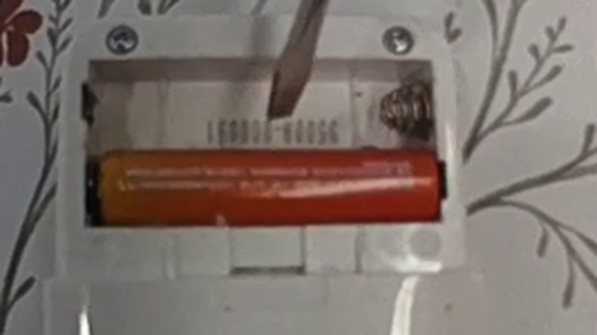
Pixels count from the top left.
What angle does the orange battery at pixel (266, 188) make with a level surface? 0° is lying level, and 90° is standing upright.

13 deg

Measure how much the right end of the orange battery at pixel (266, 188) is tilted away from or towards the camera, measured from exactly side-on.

away by 4 deg

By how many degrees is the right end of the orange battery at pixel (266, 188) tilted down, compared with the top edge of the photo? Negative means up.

-1

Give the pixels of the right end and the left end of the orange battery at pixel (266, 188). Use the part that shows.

(441, 186) and (90, 191)

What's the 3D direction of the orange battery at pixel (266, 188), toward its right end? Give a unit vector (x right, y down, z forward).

x=0.99, y=-0.01, z=0.11

